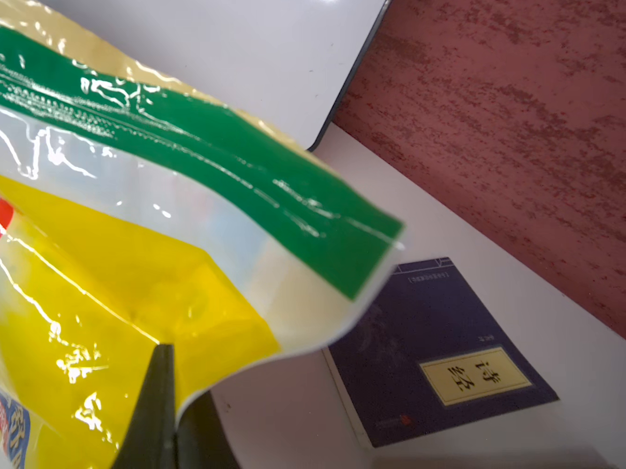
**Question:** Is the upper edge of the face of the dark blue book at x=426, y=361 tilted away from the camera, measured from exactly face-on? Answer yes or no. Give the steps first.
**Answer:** Normal (right, down, forward): x=0.40, y=-0.56, z=-0.73
Result: Yes.

